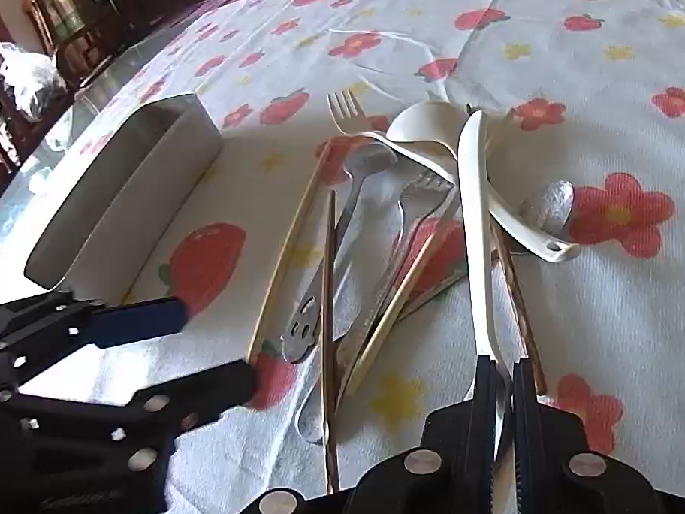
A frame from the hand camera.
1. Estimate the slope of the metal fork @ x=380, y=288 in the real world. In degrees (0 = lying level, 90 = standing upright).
3°
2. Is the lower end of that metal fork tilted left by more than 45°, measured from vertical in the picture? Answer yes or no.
no
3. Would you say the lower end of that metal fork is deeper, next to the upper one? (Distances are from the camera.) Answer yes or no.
no
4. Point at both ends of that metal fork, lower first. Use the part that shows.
x=328, y=403 and x=436, y=174
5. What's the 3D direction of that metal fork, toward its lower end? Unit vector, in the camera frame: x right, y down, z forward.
x=-0.45, y=0.82, z=-0.35
